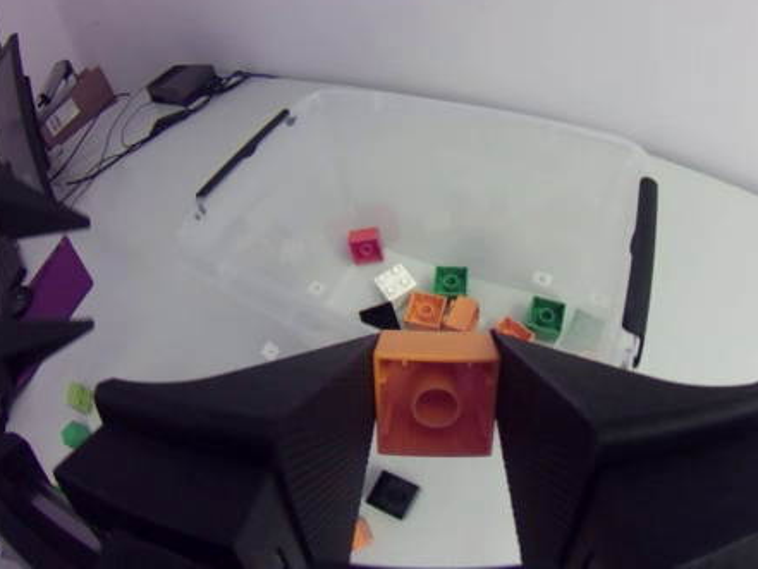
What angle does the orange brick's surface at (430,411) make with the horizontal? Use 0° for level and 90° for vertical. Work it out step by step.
Normal (right, down, forward): [-0.19, 0.18, -0.96]
Up: [-0.21, -0.54, -0.81]
Result: 44 deg
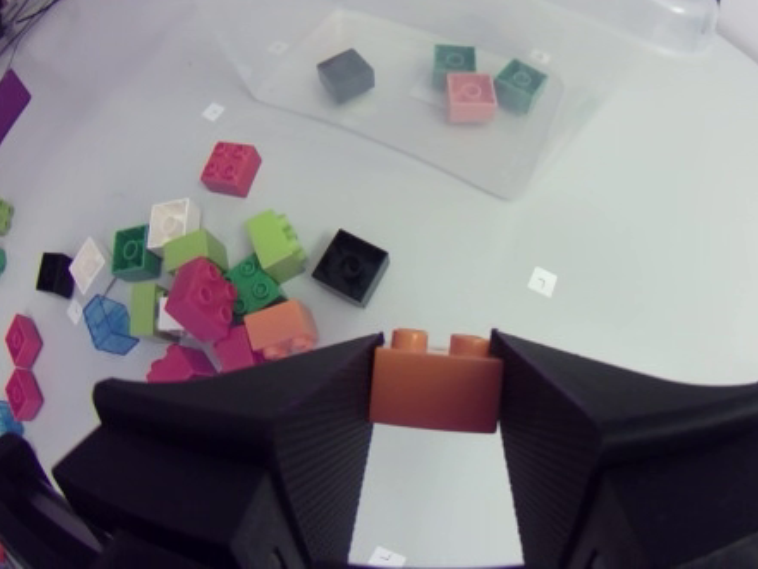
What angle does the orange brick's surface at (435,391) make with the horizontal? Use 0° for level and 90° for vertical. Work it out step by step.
Normal (right, down, forward): [-0.22, 0.02, -0.98]
Up: [-0.08, -0.26, -0.96]
Result: 18 deg
